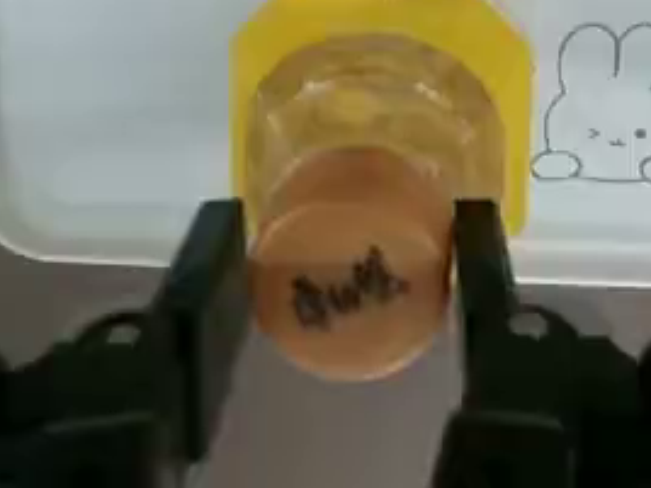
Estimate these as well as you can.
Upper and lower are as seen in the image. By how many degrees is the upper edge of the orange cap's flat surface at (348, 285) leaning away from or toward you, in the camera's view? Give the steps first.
Normal (right, down, forward): (-0.11, 0.44, -0.89)
Result: Toward by 28°
